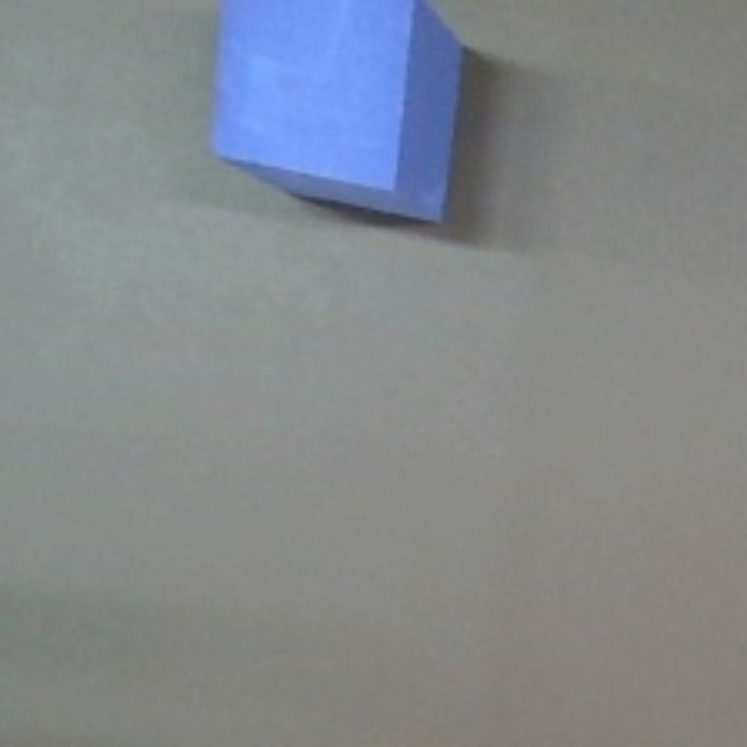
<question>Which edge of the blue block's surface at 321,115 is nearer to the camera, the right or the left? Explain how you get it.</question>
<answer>Normal (right, down, forward): (-0.29, -0.05, -0.96)
Result: The right edge</answer>
